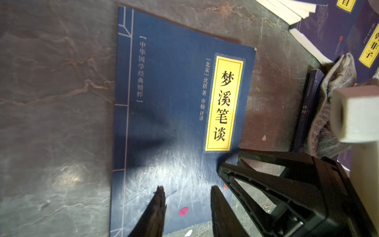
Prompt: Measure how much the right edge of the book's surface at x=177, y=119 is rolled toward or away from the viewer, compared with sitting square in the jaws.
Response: Away by 23°

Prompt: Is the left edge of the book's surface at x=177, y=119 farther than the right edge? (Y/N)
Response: N

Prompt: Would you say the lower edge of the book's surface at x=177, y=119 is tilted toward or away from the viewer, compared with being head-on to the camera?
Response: Away

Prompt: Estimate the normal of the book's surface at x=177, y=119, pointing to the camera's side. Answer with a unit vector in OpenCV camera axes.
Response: (0.41, 0.13, -0.90)

